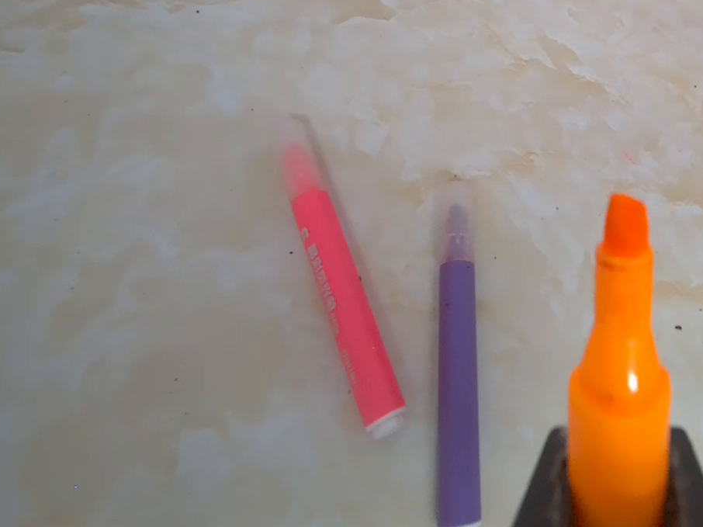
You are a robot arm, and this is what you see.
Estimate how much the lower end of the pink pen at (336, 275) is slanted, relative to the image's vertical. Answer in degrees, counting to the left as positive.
-19
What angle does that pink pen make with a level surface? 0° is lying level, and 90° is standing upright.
2 deg
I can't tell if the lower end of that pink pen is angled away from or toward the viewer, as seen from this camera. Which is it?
toward the viewer
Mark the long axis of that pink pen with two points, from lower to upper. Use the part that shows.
(389, 433) and (283, 117)
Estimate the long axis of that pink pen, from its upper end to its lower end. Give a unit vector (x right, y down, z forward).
[0.33, 0.87, -0.36]
